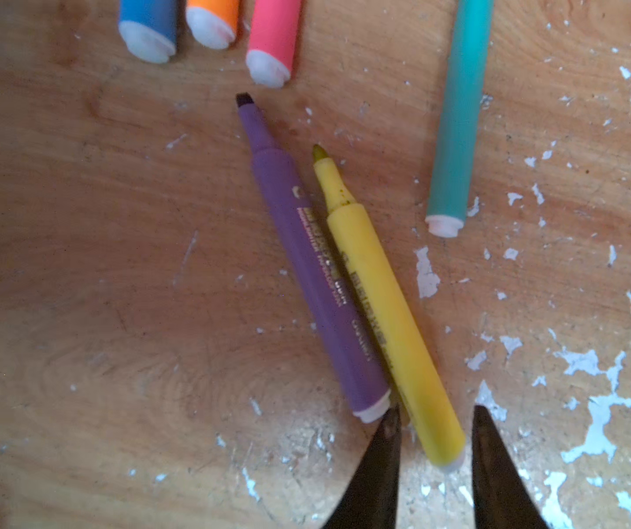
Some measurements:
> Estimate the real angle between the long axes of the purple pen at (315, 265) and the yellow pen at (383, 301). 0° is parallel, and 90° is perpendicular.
3 deg
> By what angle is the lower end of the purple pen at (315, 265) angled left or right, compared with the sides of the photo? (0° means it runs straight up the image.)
right by 23 deg
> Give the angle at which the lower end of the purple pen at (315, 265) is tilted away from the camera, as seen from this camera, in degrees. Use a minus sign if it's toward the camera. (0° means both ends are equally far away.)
-10
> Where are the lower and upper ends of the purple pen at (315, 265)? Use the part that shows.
(380, 417) and (241, 93)
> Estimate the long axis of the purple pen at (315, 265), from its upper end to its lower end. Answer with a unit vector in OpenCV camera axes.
(0.40, 0.91, -0.14)
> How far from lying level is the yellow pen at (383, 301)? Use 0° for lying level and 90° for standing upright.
3 deg
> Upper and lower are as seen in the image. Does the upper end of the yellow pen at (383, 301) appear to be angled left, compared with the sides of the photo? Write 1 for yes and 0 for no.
1
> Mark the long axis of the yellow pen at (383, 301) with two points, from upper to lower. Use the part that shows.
(315, 145) and (457, 468)
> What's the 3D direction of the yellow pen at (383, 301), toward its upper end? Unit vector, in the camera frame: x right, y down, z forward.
(-0.39, -0.90, 0.18)
